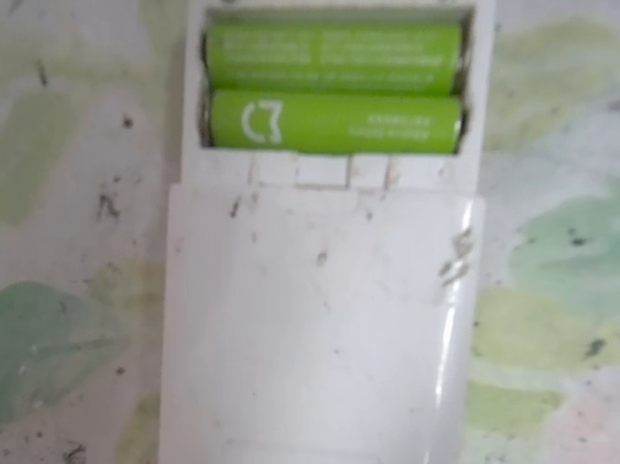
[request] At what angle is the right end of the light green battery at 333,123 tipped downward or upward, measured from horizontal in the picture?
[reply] 1° down
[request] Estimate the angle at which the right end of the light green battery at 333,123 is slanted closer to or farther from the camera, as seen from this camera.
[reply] 3° closer
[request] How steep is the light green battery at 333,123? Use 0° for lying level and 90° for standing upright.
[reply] 3°
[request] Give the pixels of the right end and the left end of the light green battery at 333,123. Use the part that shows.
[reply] 461,125 and 209,122
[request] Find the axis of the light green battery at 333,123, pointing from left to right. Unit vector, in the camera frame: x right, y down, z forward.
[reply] [1.00, 0.04, -0.09]
